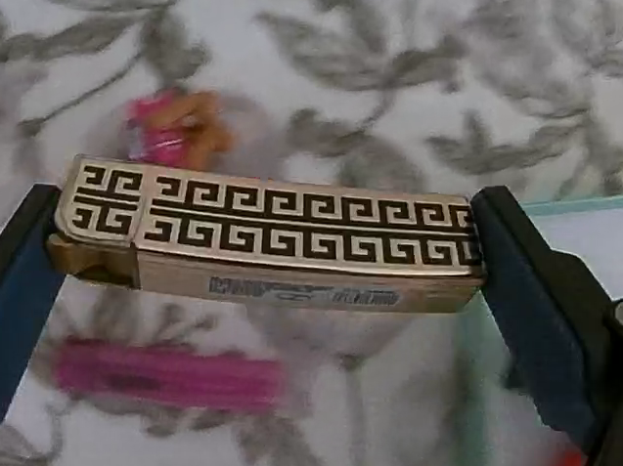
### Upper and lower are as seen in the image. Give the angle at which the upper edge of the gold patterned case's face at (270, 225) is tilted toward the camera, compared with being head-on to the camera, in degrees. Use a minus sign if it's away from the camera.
-34

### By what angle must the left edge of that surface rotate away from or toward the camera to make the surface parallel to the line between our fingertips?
Turn it 5 degrees away from the camera.

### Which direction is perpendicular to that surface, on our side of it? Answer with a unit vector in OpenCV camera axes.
[0.15, -0.55, -0.82]

